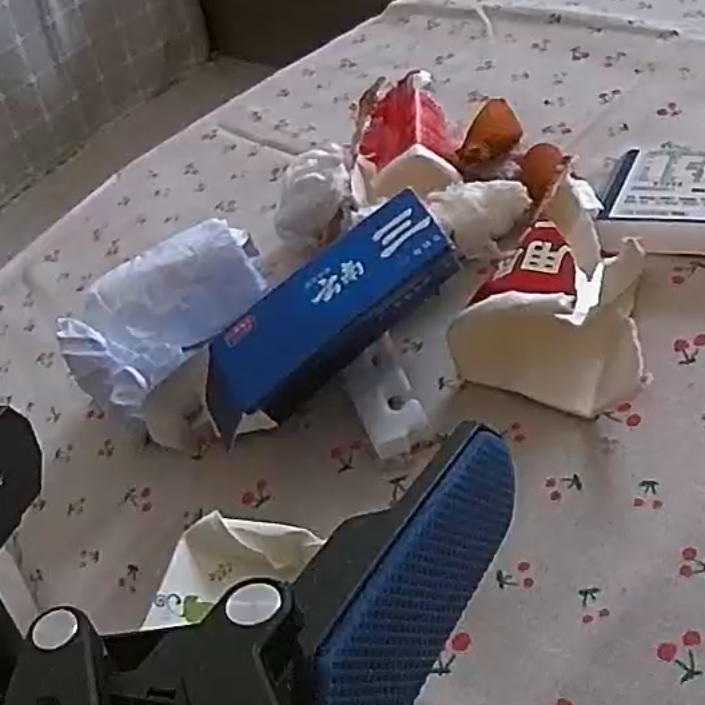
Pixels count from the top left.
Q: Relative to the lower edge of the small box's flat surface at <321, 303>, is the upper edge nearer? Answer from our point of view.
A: No.
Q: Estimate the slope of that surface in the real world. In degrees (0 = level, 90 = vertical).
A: 14 deg.
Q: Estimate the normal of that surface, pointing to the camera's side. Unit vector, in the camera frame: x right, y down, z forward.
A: x=-0.41, y=-0.50, z=-0.76
